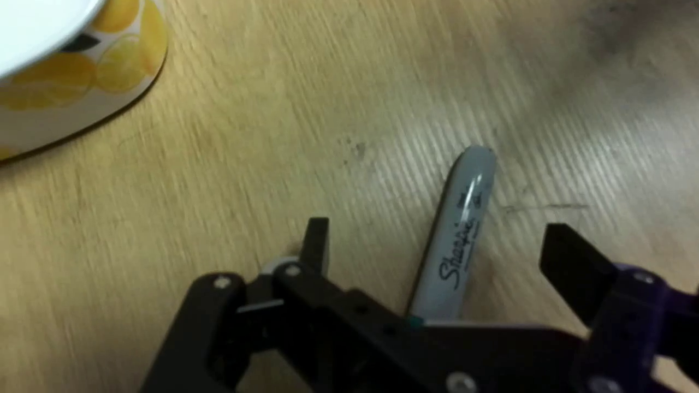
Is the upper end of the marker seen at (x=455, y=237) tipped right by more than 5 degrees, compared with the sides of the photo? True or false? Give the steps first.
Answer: Ends: upper (x=480, y=146); lower (x=429, y=331)
Result: true
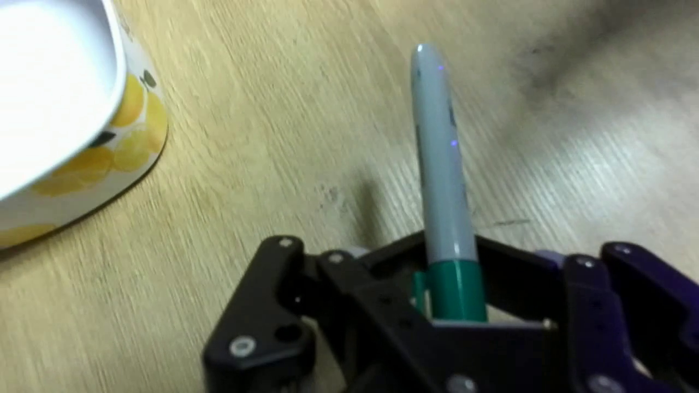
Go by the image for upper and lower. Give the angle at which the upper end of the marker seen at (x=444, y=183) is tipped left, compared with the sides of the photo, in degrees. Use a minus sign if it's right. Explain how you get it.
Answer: Ends: upper (x=427, y=43); lower (x=460, y=322)
Result: 7
